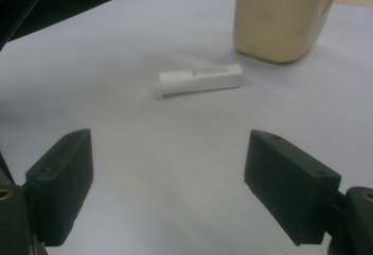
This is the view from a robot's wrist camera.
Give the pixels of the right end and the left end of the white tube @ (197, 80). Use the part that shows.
(243, 74) and (154, 86)
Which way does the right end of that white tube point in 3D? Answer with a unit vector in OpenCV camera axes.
(0.98, -0.13, 0.12)
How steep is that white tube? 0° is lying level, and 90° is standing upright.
1 degree
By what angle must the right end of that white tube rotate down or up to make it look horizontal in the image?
Turn it down by 8 degrees
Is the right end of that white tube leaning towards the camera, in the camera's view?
No
